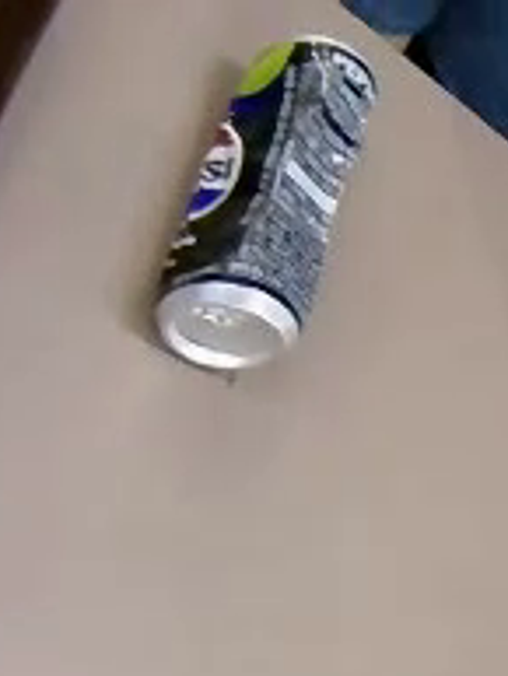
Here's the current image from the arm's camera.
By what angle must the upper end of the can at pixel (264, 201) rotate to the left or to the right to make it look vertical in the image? turn it to the left by 18 deg
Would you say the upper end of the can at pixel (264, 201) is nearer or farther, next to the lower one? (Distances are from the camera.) farther
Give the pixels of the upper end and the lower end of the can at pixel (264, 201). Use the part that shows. (323, 38) and (217, 369)
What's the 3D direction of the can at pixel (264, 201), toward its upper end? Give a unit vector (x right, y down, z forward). x=0.19, y=-0.89, z=0.40
